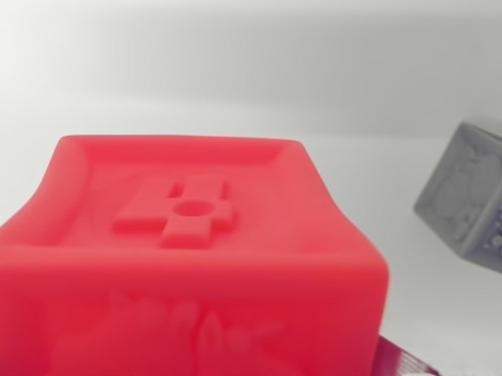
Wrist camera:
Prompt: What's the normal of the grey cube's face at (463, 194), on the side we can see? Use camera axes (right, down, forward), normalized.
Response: [-0.91, -0.33, -0.24]

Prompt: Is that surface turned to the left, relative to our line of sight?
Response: Yep.

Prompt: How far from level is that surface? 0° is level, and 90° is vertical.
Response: 90°.

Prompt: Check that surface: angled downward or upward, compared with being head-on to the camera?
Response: Up.

